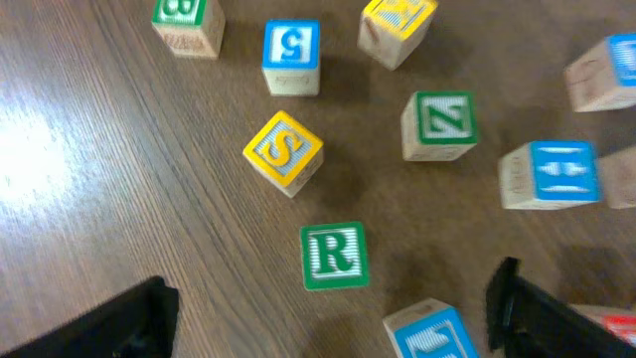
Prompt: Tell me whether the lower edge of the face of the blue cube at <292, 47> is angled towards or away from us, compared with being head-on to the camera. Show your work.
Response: Normal (right, down, forward): [-0.03, -0.21, -0.98]
Result: towards

